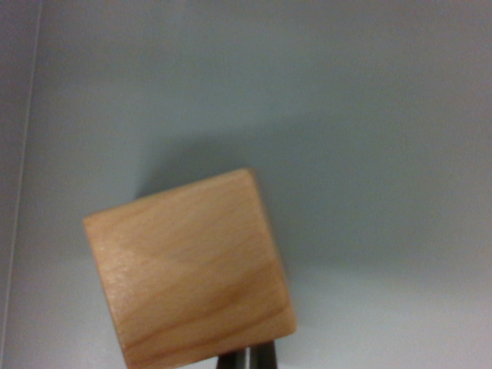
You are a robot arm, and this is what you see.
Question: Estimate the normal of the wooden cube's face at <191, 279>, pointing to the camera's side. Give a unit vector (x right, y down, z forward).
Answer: [-0.03, 0.06, -1.00]

